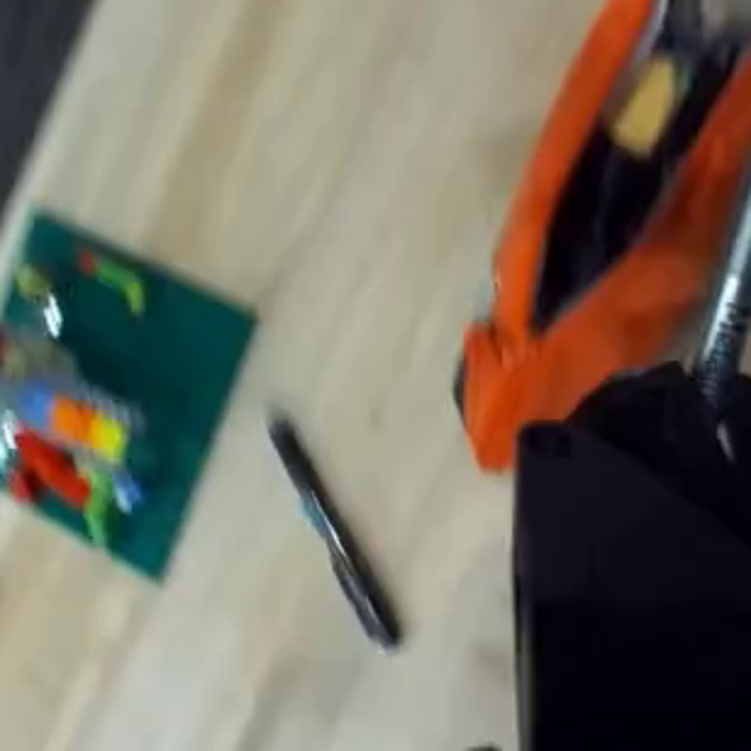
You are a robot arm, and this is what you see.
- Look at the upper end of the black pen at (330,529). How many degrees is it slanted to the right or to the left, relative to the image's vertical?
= left by 27°
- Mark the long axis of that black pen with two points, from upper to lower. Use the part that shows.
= (271,413) and (392,649)
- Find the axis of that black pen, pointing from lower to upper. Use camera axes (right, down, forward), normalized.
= x=-0.47, y=-0.87, z=0.17
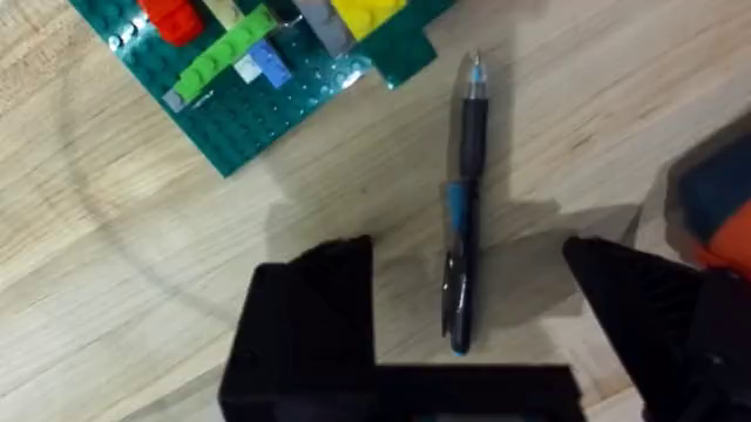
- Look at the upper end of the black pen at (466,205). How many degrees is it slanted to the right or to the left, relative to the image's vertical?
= right by 5°
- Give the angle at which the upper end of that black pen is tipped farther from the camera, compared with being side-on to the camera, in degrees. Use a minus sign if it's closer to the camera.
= -18
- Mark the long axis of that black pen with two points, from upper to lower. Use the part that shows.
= (479,53) and (454,353)
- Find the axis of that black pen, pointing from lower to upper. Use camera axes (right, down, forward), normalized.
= x=0.01, y=-0.95, z=-0.30
